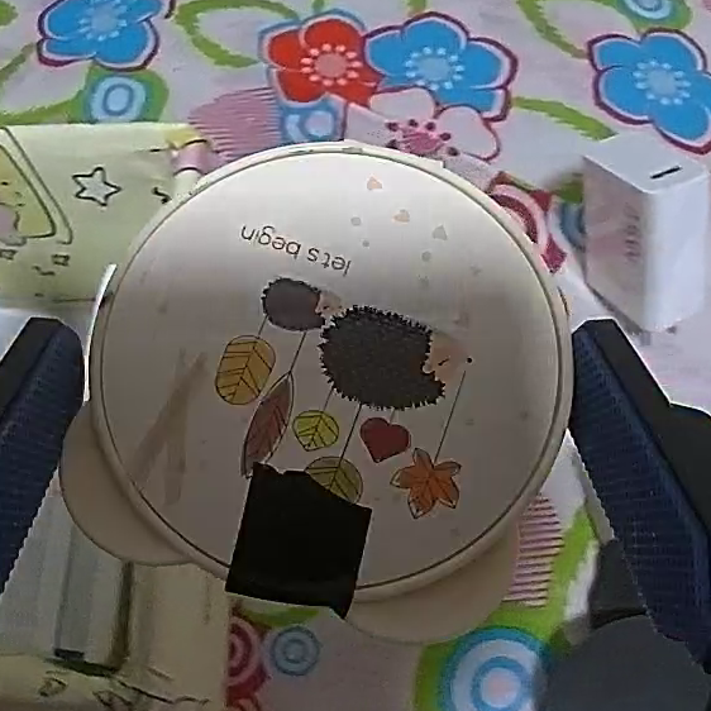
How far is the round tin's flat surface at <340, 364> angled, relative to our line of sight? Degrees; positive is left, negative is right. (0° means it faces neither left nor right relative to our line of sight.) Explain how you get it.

Normal (right, down, forward): [0.01, -0.27, -0.96]
Result: 0

